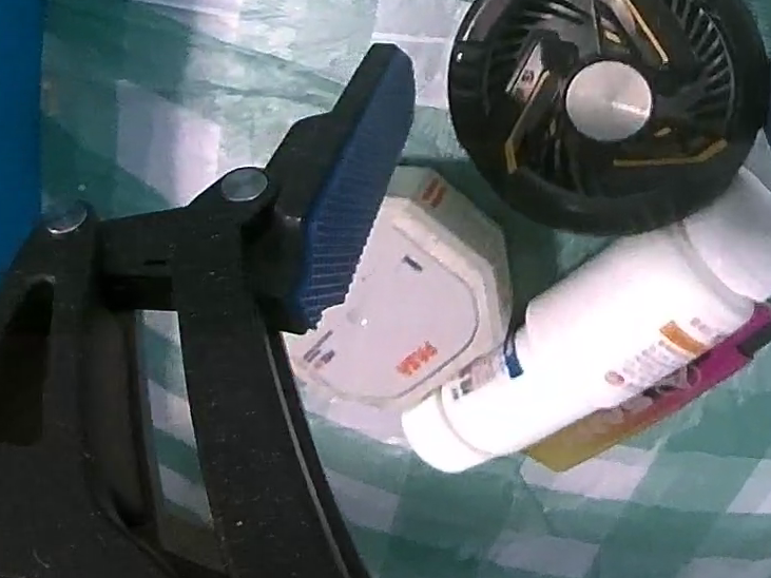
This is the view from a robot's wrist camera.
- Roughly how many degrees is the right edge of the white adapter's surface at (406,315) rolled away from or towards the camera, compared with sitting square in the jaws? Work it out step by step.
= Normal (right, down, forward): (-0.30, 0.53, -0.79)
Line between the fingertips: (0.96, 0.09, -0.28)
Result: Towards the camera by 1 degree.
